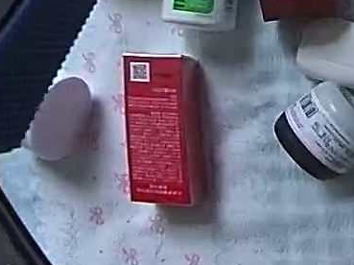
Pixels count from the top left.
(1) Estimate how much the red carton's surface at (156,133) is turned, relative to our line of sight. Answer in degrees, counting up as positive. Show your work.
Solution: Normal (right, down, forward): x=-0.30, y=0.08, z=-0.95
Result: -5
